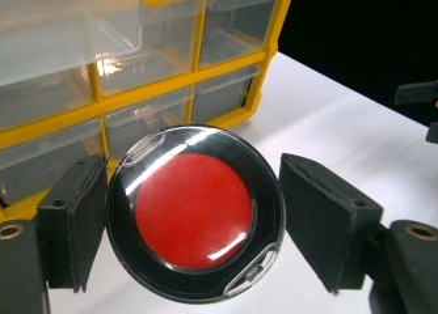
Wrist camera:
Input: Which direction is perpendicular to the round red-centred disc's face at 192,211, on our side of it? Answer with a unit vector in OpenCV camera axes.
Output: [0.18, -0.32, -0.93]
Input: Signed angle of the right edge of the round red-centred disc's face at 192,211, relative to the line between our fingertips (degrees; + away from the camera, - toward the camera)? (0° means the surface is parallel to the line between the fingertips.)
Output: 0
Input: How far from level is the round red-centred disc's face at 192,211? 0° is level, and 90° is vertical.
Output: 25 deg
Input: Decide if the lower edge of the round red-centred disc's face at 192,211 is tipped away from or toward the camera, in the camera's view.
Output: toward
